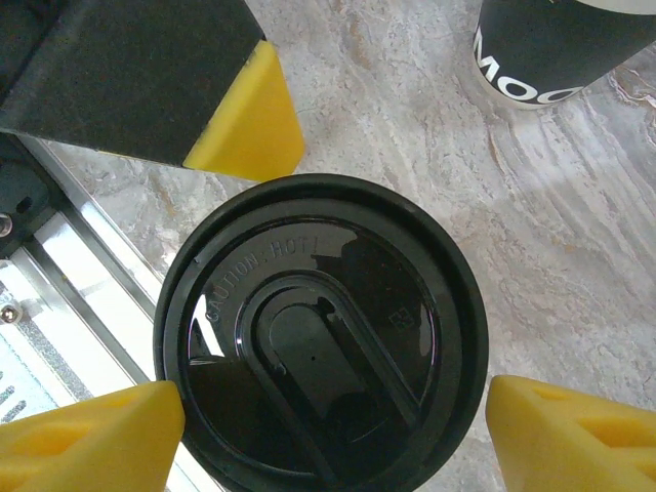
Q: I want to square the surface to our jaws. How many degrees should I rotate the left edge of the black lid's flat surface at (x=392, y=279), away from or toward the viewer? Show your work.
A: Normal (right, down, forward): (-0.02, -0.18, -0.98)
Line between the fingertips: (1.00, -0.02, -0.01)
Result: turn it 1 degree toward the viewer
